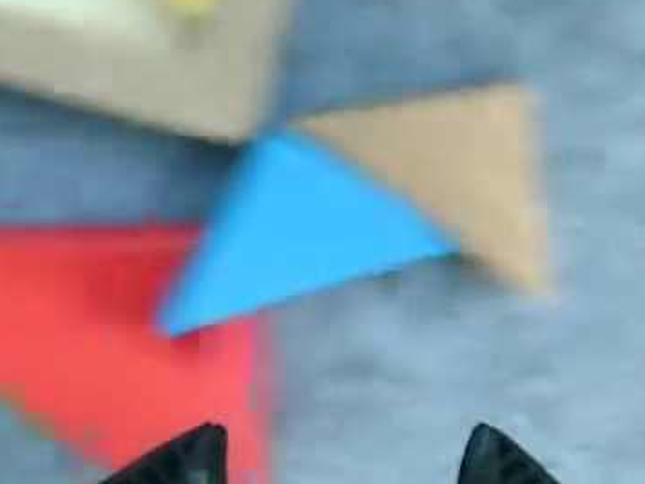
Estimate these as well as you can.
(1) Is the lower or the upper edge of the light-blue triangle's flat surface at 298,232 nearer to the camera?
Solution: The upper edge.
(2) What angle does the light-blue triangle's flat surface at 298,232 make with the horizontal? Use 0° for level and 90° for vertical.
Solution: 13 degrees.
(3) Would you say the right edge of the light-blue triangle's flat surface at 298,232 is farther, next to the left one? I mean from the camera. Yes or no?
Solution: Yes.
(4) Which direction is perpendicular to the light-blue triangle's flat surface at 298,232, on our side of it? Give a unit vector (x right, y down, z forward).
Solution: (0.21, 0.25, -0.95)
